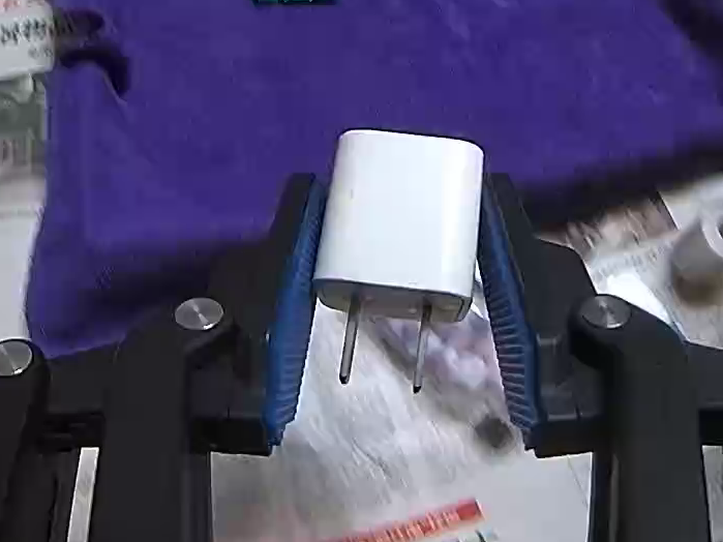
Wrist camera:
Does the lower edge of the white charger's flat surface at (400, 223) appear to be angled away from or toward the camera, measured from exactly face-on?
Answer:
Toward.
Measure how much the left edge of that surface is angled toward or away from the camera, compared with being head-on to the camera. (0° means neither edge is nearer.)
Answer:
5° toward.
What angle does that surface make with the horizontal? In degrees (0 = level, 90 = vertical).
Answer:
8°.
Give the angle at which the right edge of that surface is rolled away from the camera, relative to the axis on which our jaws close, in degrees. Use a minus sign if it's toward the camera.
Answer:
4
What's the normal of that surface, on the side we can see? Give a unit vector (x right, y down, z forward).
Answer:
(0.03, -0.23, -0.97)
